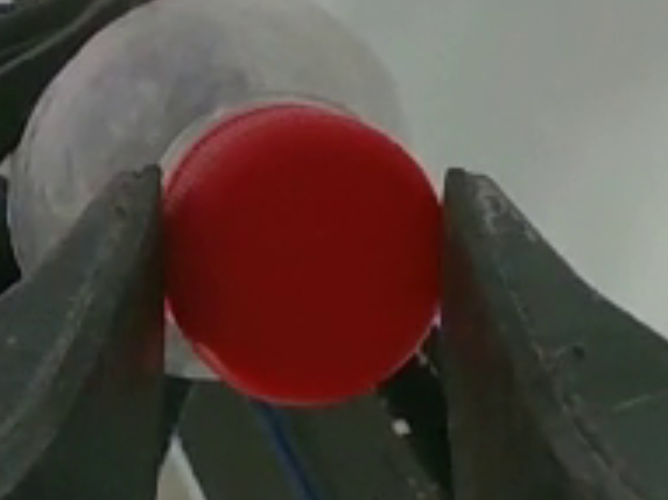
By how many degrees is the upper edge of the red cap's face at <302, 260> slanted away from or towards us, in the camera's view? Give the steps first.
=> Normal (right, down, forward): (0.11, 0.23, -0.97)
Result: 14° towards
